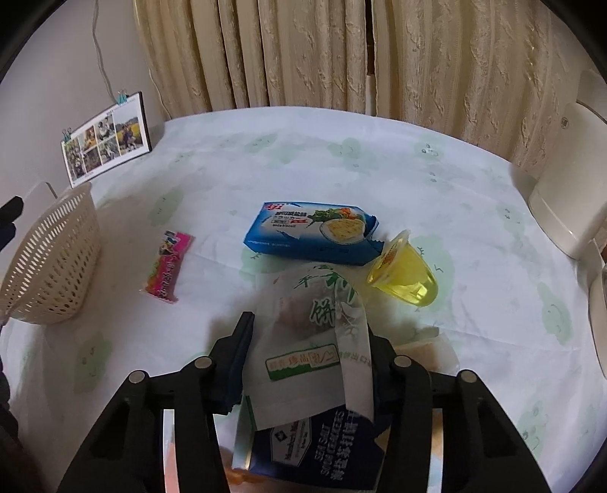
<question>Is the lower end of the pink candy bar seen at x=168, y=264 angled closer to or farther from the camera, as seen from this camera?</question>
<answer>closer</answer>
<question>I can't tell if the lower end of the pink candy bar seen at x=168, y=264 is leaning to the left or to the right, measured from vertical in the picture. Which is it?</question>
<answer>left</answer>
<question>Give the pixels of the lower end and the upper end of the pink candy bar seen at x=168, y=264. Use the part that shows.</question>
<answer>x=158, y=298 and x=180, y=231</answer>
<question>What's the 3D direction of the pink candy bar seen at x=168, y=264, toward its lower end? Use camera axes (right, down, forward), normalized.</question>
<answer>(0.07, 0.74, -0.67)</answer>
